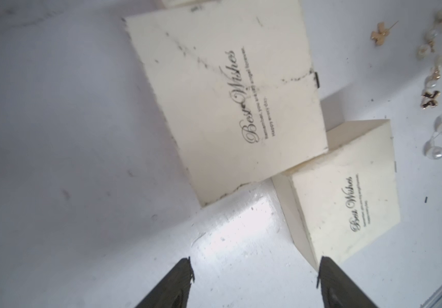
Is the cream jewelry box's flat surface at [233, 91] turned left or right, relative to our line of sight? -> right
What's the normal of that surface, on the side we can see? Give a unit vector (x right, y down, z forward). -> [0.17, 0.16, -0.97]
